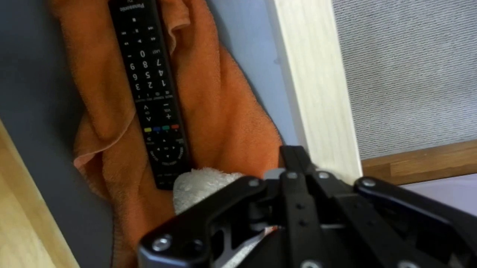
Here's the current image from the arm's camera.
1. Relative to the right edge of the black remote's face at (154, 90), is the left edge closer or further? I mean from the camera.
Further
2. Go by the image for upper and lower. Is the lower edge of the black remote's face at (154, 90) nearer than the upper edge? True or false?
False
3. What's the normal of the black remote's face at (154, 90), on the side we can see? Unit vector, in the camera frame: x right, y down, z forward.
x=-0.14, y=0.27, z=-0.95
